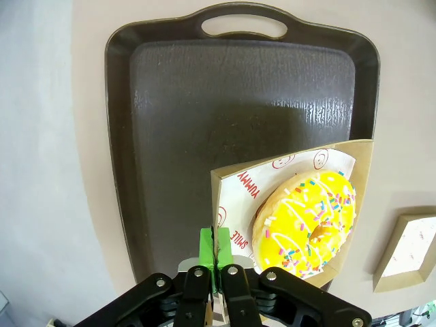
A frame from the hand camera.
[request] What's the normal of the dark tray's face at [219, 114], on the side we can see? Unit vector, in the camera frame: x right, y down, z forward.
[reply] [-0.09, 0.34, -0.94]
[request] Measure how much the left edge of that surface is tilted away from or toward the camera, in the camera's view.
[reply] Away by 5°.
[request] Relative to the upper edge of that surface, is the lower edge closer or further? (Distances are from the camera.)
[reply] Further.
